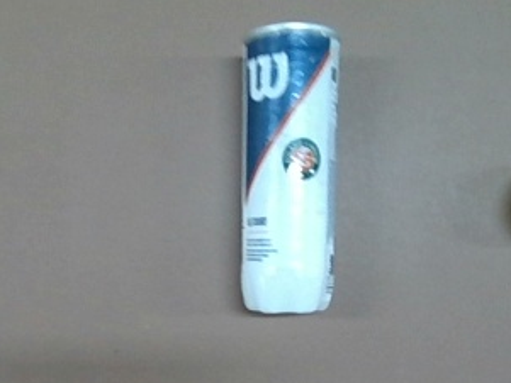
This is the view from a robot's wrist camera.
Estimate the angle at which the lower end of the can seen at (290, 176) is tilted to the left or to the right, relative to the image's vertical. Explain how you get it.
Ends: lower (286, 313); upper (294, 22)
Result: left by 2 deg
